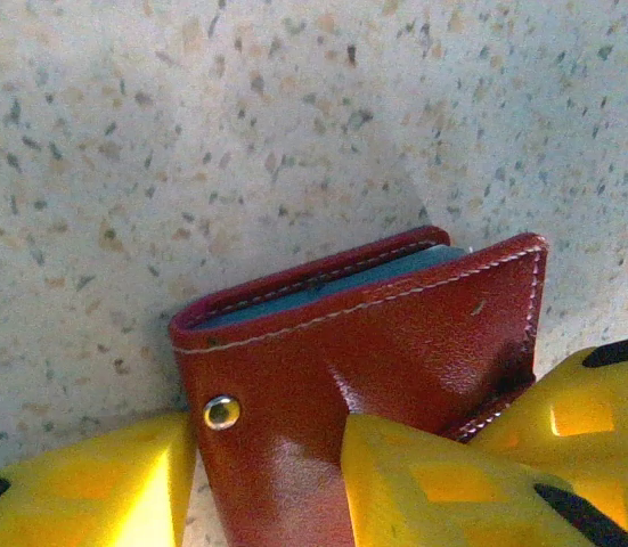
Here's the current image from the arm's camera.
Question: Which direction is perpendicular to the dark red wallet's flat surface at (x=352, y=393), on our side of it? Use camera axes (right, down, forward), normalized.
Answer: [0.42, 0.31, -0.85]

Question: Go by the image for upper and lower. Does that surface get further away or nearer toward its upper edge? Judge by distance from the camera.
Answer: nearer

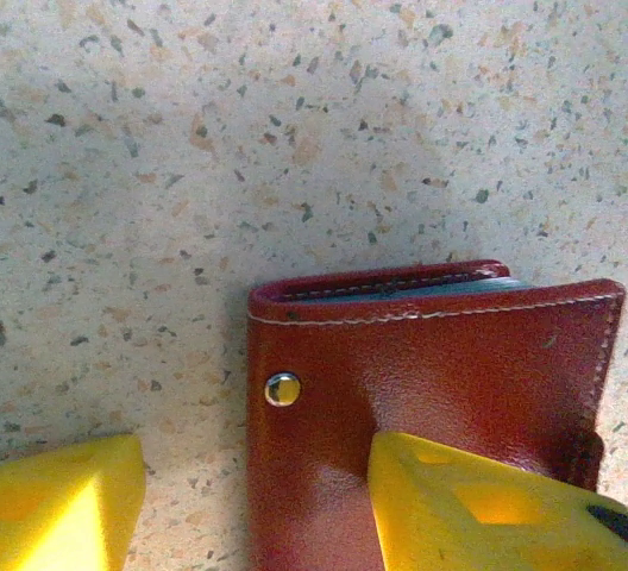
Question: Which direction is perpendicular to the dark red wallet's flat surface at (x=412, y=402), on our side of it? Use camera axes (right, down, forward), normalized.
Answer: [0.34, 0.32, -0.88]

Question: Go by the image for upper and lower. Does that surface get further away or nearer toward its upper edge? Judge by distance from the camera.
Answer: nearer

